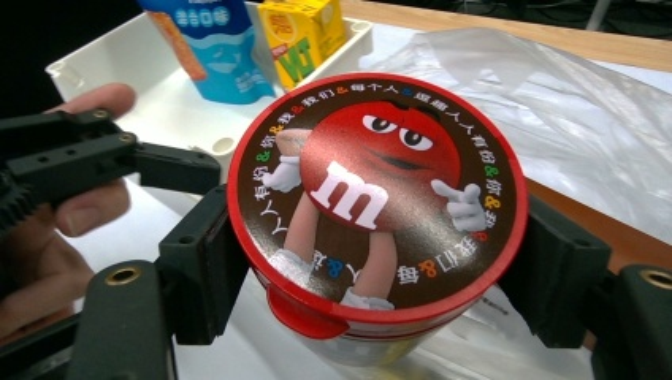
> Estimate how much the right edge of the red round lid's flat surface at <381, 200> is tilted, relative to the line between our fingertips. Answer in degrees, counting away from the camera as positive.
0
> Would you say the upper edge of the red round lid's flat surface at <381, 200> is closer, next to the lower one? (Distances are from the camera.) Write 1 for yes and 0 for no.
0
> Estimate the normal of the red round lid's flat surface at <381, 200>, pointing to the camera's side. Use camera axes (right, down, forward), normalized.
[0.00, -0.50, -0.87]
